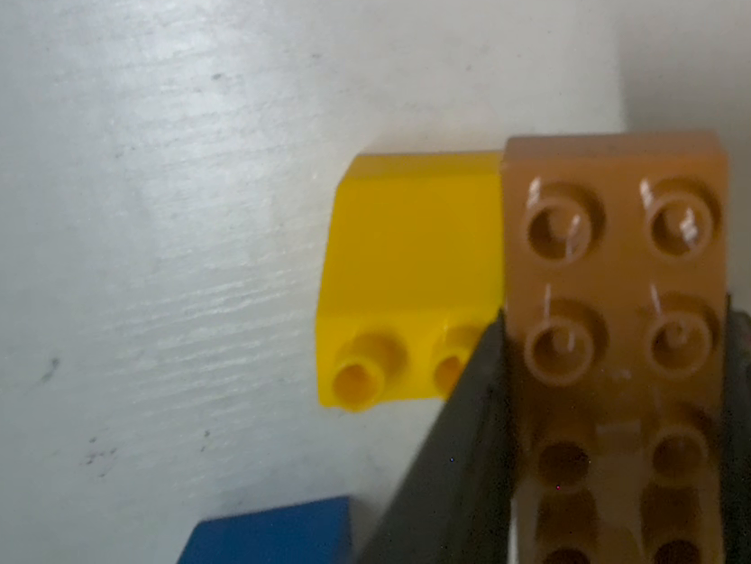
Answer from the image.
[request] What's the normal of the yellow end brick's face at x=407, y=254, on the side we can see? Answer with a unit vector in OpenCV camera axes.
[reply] (-0.15, -0.42, -0.90)
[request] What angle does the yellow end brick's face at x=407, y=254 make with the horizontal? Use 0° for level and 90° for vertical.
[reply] 56 deg
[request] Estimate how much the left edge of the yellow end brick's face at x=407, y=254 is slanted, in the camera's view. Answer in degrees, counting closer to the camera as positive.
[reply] -7
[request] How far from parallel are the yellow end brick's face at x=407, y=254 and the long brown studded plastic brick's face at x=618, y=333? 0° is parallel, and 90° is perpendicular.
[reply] 52 deg
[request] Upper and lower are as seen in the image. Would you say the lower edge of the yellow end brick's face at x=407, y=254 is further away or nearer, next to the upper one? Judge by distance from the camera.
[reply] nearer
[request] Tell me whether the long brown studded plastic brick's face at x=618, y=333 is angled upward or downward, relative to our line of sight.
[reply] down
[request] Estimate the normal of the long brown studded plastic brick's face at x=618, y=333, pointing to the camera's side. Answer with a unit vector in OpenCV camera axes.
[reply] (-0.34, 0.43, -0.83)
